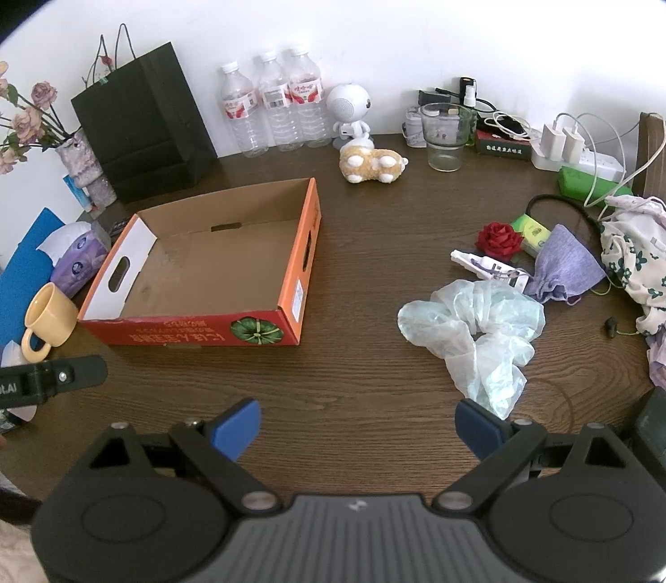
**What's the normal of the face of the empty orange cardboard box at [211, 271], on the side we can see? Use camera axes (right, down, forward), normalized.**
(-0.17, -0.60, -0.78)

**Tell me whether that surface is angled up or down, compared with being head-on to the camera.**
up

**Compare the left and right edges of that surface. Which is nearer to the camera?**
the right edge

